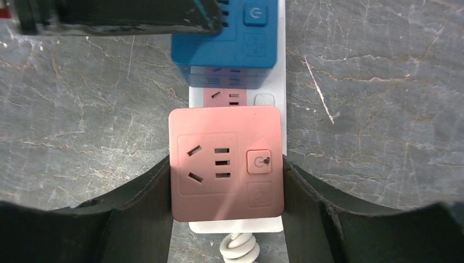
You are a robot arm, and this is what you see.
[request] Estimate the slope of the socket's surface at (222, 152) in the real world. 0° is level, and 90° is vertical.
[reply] 2°
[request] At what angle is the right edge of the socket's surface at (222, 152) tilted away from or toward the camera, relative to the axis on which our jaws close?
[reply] 3° away from the camera
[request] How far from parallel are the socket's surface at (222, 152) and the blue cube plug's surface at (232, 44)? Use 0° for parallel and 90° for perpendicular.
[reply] 3°
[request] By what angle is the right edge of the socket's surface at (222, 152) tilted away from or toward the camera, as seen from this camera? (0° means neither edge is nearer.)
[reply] 1° away from the camera
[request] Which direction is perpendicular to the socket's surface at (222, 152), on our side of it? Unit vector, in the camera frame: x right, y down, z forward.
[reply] x=0.05, y=-0.05, z=-1.00
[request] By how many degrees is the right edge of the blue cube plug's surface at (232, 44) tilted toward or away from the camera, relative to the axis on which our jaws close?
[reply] 4° away from the camera
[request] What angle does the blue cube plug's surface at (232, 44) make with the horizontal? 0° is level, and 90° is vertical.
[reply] 2°
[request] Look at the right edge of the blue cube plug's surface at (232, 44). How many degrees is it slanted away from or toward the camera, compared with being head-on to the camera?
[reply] 5° away from the camera
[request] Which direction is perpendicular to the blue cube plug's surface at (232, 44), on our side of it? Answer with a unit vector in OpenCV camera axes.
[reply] x=0.08, y=0.00, z=-1.00
